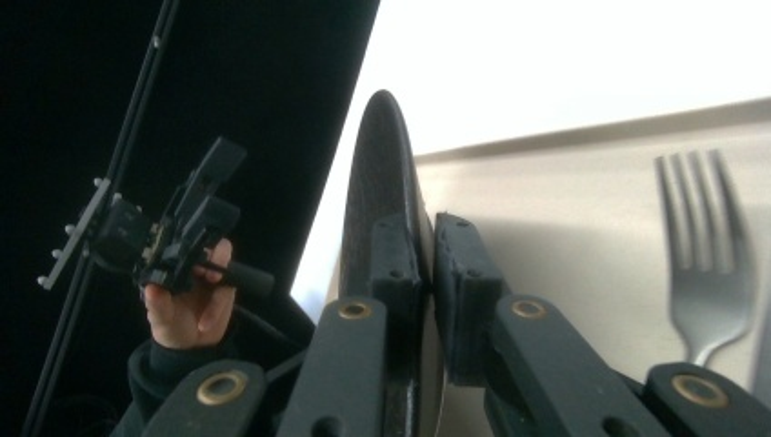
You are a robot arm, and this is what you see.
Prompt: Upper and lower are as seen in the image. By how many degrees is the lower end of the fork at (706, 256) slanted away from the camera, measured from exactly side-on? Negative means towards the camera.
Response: -15

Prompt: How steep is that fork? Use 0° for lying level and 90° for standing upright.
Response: 1°

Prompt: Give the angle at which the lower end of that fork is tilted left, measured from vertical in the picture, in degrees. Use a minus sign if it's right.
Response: -6

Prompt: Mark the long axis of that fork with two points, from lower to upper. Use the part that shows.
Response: (717, 367) and (696, 151)

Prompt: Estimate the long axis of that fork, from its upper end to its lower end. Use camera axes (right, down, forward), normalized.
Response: [-0.15, 0.94, -0.30]

